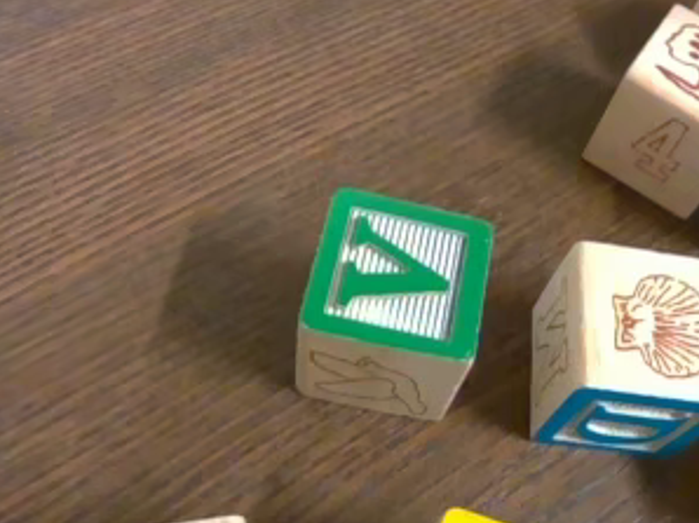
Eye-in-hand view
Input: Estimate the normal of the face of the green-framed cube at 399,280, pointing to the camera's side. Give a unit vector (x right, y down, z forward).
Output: [0.08, -0.51, -0.86]
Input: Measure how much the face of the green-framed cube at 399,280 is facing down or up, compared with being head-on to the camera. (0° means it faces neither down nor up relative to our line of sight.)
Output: Up by 29°.
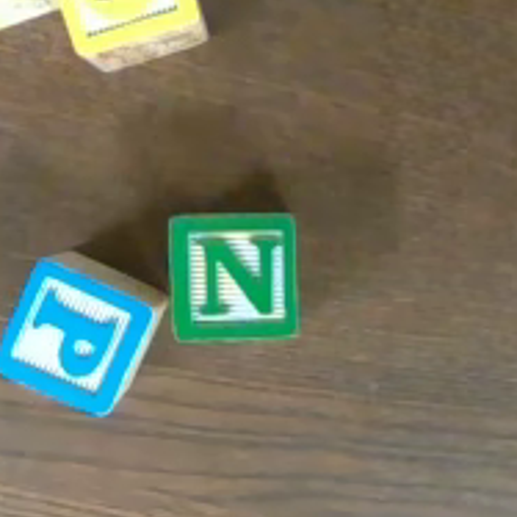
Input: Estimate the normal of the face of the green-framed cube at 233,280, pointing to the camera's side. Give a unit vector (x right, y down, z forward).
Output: [-0.03, 0.07, -1.00]
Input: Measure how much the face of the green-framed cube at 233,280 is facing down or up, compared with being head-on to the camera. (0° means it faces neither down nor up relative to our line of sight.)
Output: Down by 5°.
